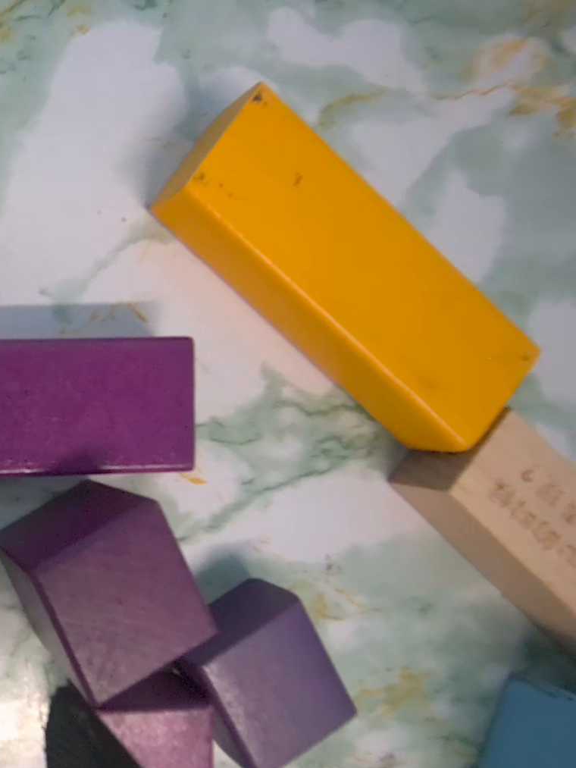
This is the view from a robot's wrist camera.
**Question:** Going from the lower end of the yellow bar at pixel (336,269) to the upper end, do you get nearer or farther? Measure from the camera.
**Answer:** nearer

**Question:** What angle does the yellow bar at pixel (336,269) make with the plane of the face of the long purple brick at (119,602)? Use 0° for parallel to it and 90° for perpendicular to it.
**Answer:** 1°

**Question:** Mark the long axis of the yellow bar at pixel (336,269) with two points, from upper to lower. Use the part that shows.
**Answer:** (203,132) and (497,436)

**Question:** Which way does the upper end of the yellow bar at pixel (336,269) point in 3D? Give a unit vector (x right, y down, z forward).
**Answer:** [-0.56, -0.67, -0.49]

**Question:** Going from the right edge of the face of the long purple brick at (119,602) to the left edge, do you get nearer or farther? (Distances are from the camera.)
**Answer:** nearer

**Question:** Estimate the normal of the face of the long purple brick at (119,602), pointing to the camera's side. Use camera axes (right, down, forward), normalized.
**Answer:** [0.67, -0.06, -0.74]

